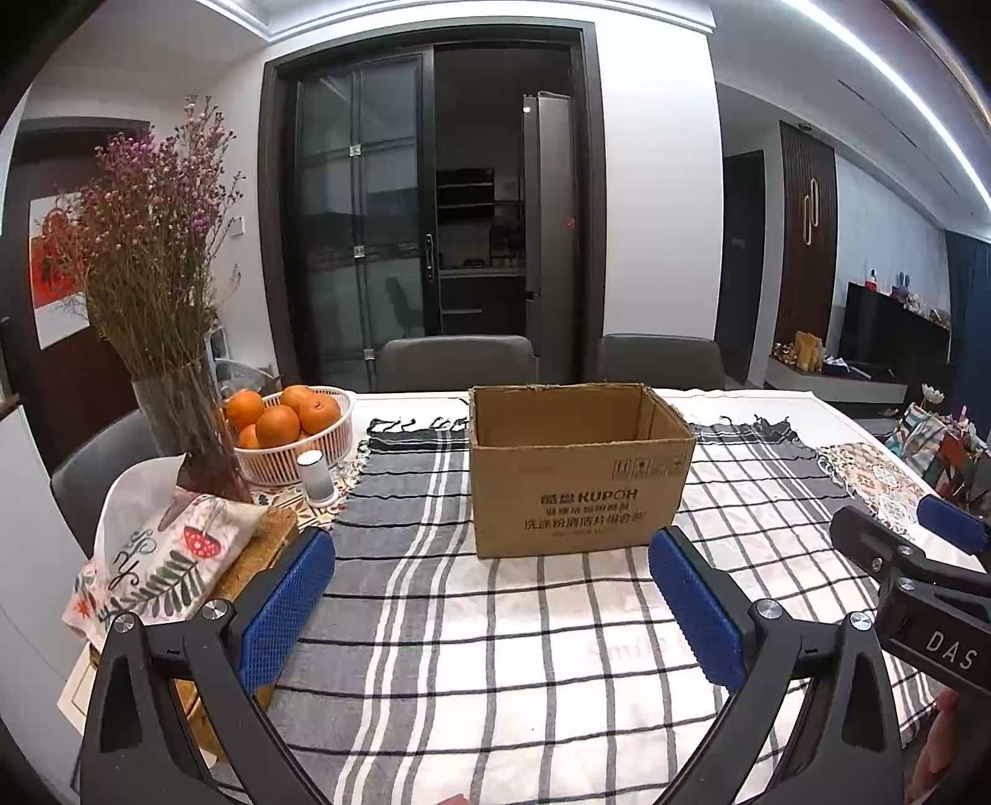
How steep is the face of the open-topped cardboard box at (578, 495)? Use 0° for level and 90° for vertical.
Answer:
89 deg.
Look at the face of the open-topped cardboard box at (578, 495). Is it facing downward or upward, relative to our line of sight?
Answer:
Downward.
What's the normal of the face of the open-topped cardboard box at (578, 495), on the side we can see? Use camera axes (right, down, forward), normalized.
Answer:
x=0.03, y=0.43, z=-0.90
